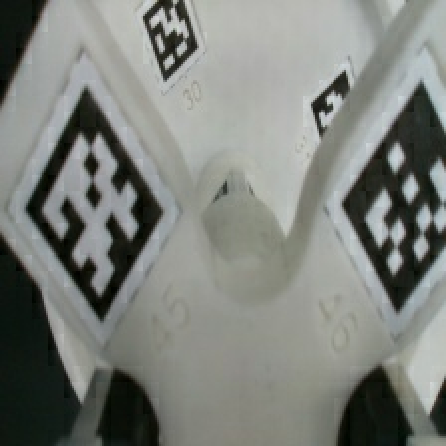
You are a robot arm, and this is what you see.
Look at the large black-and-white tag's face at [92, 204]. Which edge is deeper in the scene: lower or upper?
lower

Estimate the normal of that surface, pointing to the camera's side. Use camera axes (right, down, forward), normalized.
x=0.01, y=0.36, z=-0.93

